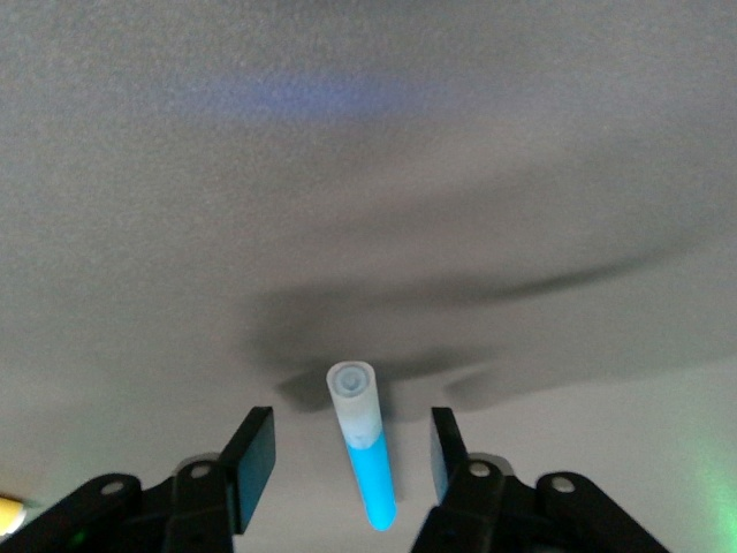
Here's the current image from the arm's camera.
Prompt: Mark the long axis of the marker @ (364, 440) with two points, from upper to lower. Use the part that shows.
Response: (344, 361) and (386, 529)

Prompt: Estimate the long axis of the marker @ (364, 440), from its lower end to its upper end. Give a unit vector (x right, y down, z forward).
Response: [-0.11, -0.72, -0.68]

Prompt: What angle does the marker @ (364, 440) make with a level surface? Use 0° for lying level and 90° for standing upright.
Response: 1°

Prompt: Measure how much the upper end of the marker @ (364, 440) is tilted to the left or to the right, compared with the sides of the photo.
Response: 14° to the left

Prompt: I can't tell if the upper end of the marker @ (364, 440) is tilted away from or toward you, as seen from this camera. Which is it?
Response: toward me

